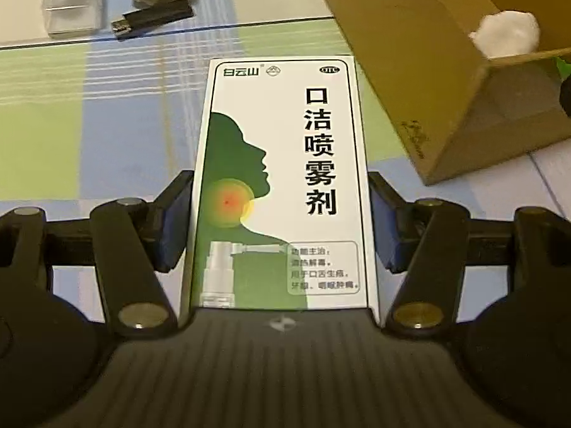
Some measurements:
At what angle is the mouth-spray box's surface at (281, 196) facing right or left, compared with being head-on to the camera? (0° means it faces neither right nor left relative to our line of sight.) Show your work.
Normal (right, down, forward): x=-0.04, y=-0.42, z=-0.91
Result: 3° left
